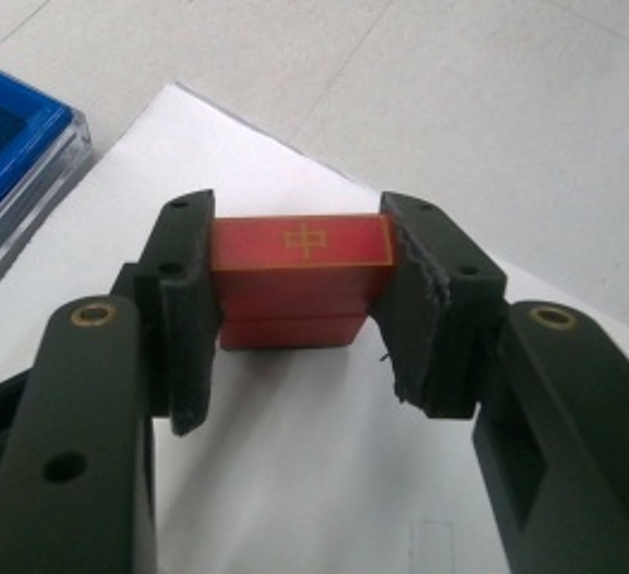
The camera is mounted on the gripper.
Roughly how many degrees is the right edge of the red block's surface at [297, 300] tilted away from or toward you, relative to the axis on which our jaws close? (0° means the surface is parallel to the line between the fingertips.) 5 deg away from me
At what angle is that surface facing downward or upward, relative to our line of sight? 54 deg downward
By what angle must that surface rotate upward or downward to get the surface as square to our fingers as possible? turn it 35 deg upward
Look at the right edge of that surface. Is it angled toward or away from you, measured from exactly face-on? away from me
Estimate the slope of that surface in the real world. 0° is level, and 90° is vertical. 74 deg
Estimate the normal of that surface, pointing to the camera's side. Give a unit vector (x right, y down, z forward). (0.15, 0.79, -0.60)
